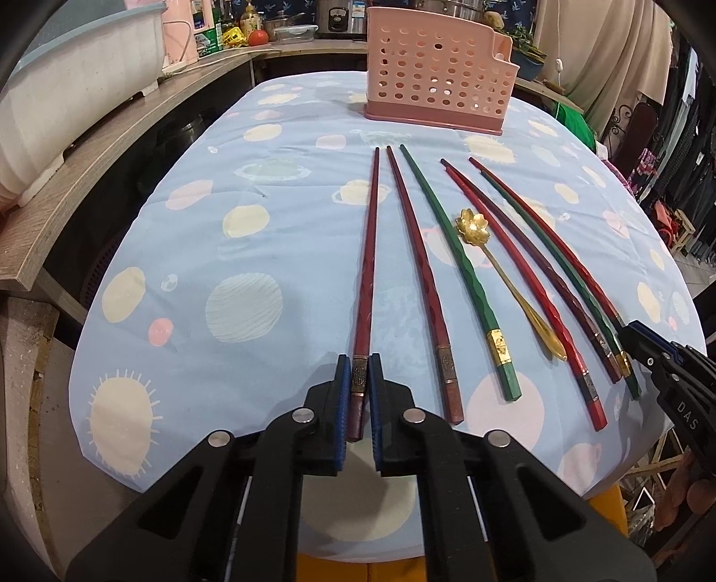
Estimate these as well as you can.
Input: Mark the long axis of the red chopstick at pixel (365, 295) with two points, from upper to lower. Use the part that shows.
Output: (376, 147) and (353, 441)
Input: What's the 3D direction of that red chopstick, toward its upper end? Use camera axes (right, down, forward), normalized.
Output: (0.08, -0.84, 0.54)
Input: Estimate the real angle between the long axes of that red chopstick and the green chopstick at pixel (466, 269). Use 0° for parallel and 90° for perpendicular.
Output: 14°
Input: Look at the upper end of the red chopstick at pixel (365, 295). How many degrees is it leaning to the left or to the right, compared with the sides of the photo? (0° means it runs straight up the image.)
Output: 5° to the right
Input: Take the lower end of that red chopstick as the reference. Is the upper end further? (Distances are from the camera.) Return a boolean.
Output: true
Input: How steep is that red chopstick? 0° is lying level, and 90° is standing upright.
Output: 0°
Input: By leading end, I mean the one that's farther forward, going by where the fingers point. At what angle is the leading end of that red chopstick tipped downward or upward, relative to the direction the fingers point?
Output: 42° upward
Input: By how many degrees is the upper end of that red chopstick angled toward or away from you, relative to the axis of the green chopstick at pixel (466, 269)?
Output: 2° away from me
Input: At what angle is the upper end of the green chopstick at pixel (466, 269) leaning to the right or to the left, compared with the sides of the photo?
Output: 24° to the left
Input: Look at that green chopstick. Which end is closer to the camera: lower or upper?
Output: the lower end
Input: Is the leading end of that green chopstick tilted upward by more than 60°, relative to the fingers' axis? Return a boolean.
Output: false
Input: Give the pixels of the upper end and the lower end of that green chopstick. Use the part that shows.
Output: (400, 145) and (514, 400)
